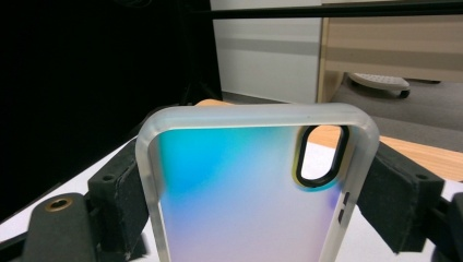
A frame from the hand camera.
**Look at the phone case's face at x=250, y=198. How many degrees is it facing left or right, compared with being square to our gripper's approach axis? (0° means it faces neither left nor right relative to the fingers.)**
4 degrees right

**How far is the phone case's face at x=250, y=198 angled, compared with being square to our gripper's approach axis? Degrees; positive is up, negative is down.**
-8

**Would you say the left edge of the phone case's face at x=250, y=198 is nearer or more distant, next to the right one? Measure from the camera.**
Nearer

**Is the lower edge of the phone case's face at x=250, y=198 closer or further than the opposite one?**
Further

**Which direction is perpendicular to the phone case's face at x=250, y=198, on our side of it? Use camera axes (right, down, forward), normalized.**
[0.07, 0.42, -0.91]

